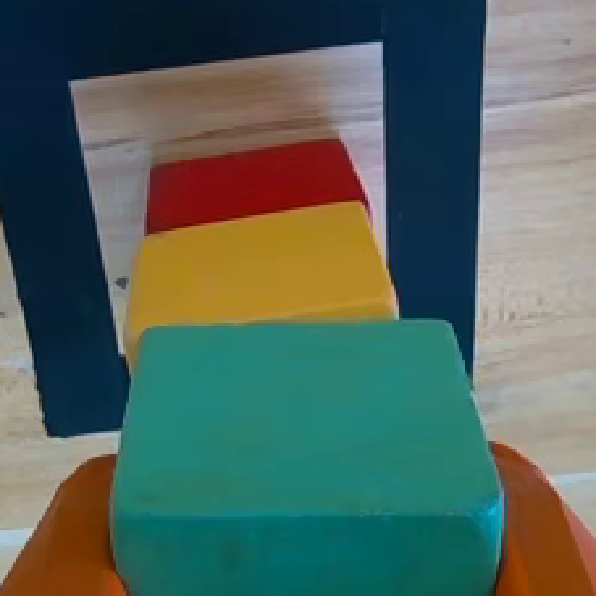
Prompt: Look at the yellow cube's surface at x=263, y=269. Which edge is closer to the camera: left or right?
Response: right

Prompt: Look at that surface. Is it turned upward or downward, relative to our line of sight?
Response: up

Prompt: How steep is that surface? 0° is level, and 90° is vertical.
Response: 86 deg

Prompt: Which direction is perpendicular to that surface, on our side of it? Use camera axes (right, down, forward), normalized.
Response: (-0.13, -0.85, -0.50)

